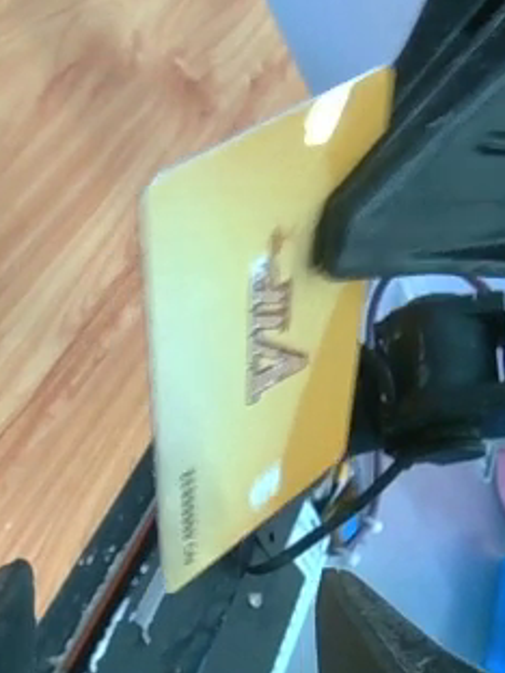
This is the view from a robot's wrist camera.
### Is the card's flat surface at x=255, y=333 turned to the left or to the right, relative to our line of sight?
To the right.

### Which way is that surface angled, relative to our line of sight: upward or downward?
Downward.

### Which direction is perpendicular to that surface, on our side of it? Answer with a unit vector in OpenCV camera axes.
(0.76, 0.36, -0.54)

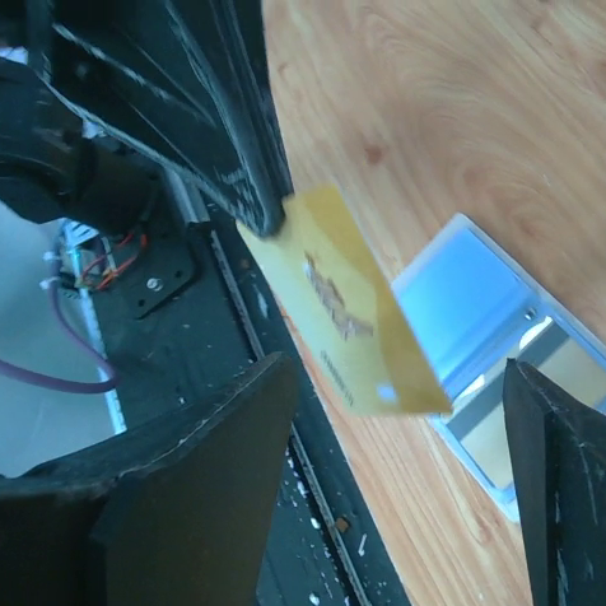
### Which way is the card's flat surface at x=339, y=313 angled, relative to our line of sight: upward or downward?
Downward.

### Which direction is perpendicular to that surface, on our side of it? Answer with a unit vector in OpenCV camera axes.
(-0.61, 0.50, -0.61)

